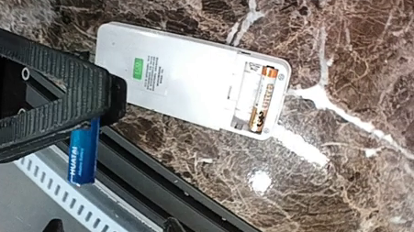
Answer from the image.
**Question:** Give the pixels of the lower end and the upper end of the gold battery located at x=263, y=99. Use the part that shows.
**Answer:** x=253, y=132 and x=271, y=67

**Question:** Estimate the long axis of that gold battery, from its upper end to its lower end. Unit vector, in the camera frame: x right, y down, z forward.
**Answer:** [-0.21, 0.91, 0.37]

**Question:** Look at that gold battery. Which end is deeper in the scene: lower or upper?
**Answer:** The lower end

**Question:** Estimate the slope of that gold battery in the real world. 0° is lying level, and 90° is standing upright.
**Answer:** 0 deg

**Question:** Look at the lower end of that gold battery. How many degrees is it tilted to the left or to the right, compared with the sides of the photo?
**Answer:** To the left by 15 deg

